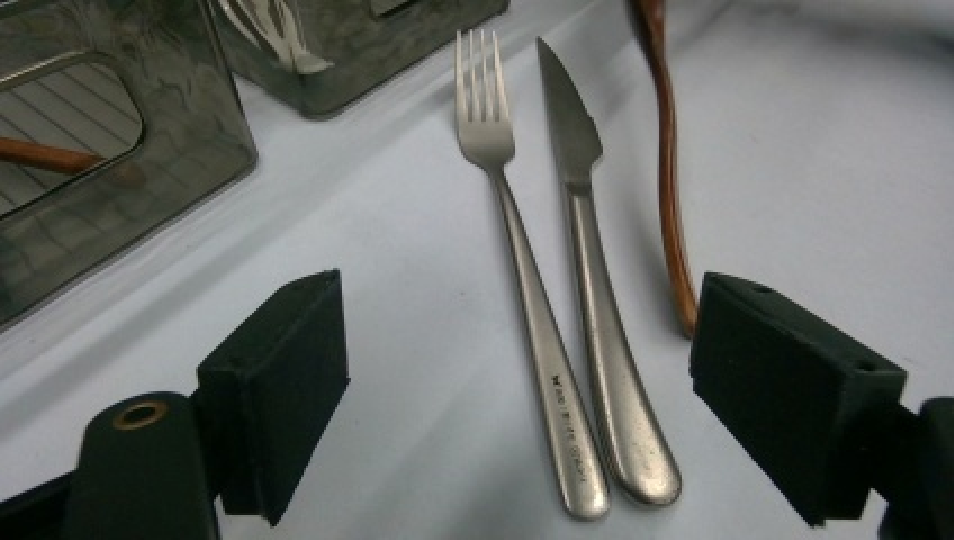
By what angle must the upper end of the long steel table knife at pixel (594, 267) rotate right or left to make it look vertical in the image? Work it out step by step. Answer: Ends: upper (551, 35); lower (637, 506)
Result: Turn it 10 deg right.
